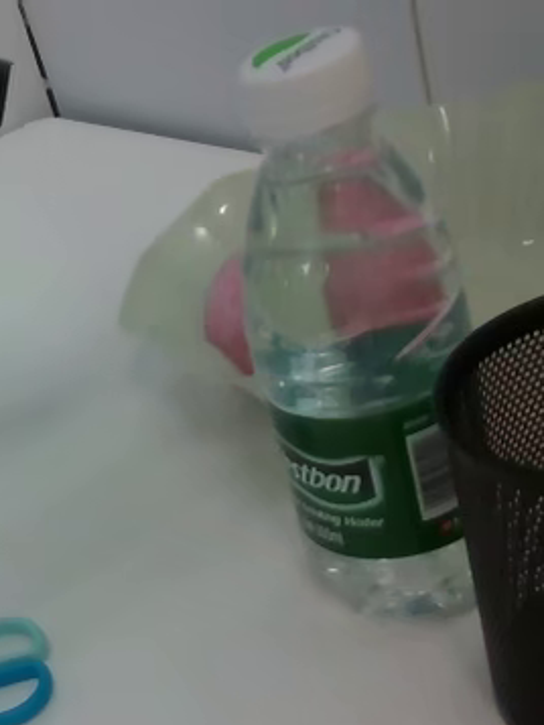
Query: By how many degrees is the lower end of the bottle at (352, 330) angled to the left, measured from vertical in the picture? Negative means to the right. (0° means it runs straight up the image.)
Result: -7
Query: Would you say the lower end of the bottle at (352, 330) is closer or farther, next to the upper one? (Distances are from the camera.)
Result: farther
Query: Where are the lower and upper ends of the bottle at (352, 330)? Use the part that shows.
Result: (390, 619) and (315, 29)
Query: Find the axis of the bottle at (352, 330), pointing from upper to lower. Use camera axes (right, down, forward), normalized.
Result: x=0.15, y=0.92, z=0.36
